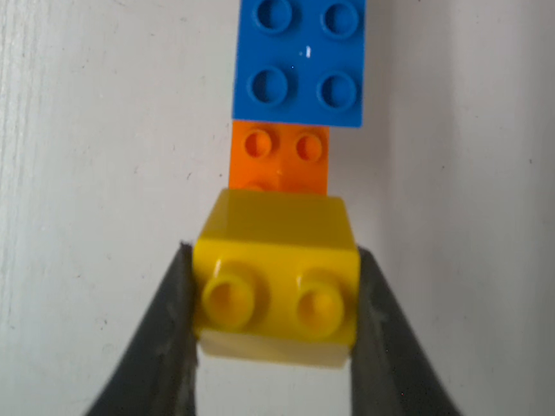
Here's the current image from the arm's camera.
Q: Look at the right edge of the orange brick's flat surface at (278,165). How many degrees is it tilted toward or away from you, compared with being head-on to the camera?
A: Away by 2 deg.
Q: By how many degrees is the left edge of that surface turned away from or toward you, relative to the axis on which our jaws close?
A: Toward by 1 deg.
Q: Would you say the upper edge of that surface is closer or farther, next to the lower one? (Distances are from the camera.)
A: Closer.
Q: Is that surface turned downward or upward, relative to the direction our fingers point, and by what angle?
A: Up by 32 deg.
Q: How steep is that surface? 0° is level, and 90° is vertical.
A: 6 deg.
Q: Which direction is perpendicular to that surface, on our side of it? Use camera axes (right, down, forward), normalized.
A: (0.03, 0.28, -0.96)
